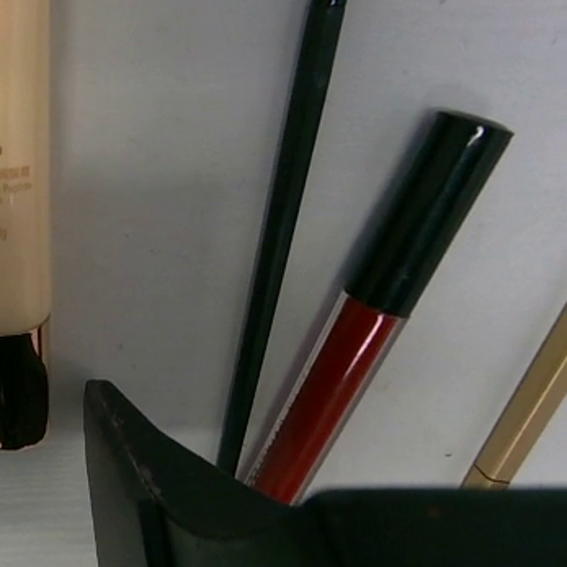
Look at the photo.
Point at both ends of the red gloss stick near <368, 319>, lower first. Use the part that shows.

<268, 495> and <481, 118>

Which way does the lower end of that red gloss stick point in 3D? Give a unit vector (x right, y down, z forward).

(-0.39, 0.87, 0.30)

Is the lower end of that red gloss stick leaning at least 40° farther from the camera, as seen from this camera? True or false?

false

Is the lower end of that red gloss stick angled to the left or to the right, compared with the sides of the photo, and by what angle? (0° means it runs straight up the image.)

29° to the left

